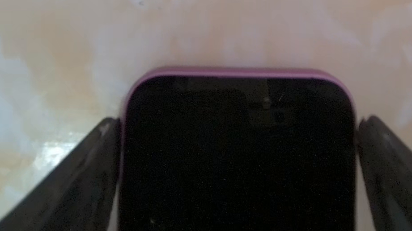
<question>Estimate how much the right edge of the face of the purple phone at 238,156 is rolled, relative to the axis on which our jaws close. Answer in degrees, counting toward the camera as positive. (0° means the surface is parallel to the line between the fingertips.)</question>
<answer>-4</answer>
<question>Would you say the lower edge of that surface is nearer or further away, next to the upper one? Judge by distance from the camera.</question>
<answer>Further away.</answer>
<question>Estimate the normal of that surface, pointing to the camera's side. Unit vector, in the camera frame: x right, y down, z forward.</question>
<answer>(-0.04, 0.30, -0.95)</answer>
